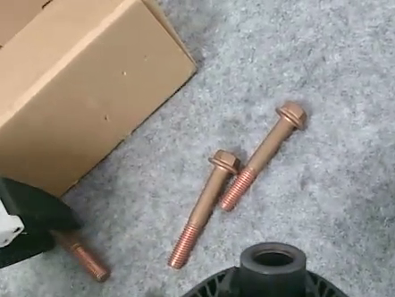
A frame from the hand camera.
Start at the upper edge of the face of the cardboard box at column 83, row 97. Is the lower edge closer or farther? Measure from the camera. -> farther
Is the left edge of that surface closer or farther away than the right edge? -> closer
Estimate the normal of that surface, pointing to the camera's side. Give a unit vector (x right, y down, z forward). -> x=0.48, y=0.61, z=-0.63
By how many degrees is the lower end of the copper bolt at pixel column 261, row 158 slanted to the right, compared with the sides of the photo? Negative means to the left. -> -36
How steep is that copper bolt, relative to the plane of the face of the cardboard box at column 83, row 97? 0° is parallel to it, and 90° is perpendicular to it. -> 12°
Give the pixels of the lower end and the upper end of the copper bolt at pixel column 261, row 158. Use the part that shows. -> column 223, row 209 and column 299, row 105
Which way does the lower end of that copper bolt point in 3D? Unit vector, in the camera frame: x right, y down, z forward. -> x=-0.59, y=0.81, z=0.02
